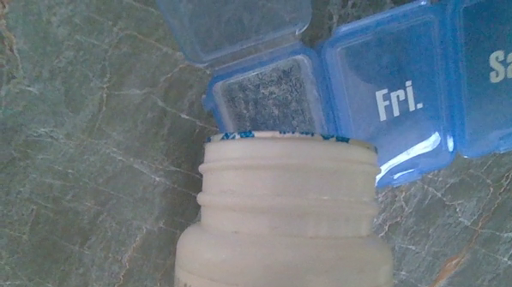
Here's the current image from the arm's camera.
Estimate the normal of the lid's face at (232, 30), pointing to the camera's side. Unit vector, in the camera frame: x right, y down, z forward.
(0.02, 0.22, -0.98)
